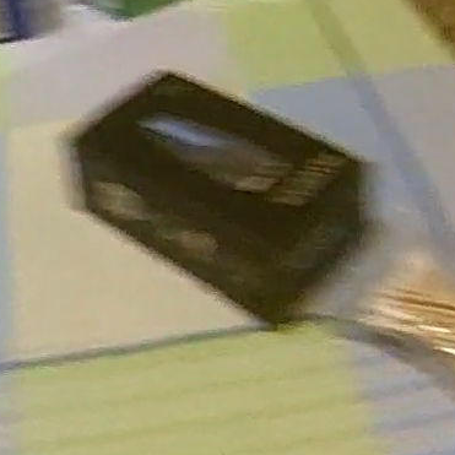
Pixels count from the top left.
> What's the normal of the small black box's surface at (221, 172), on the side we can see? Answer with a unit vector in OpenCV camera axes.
x=0.01, y=-0.74, z=-0.67
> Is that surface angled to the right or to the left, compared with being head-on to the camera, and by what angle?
0°.
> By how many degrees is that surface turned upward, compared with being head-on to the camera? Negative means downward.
51
